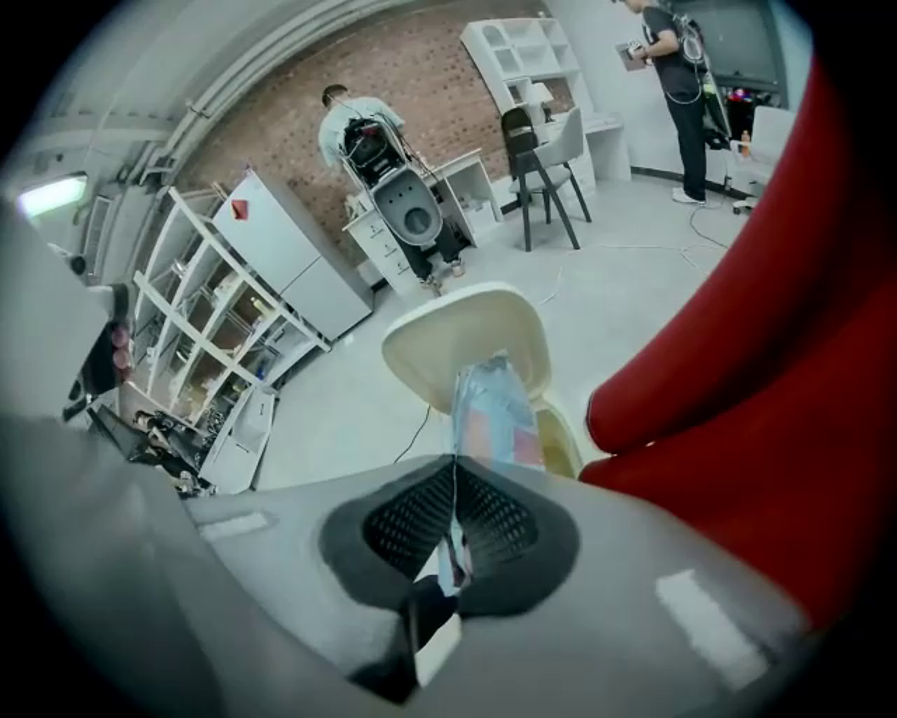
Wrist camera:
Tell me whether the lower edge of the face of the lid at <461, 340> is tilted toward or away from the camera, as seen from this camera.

away from the camera

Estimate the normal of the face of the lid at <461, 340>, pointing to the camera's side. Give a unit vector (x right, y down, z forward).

(0.03, 0.76, -0.65)

